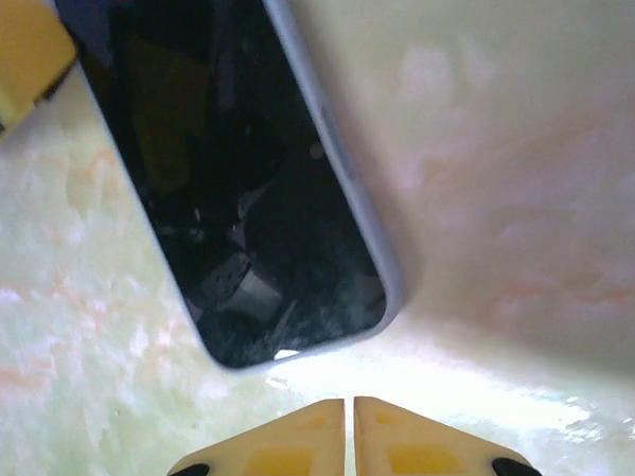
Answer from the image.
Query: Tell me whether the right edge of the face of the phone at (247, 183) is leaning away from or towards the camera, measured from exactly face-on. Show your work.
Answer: Normal (right, down, forward): (-0.42, 0.16, -0.89)
Result: Towards
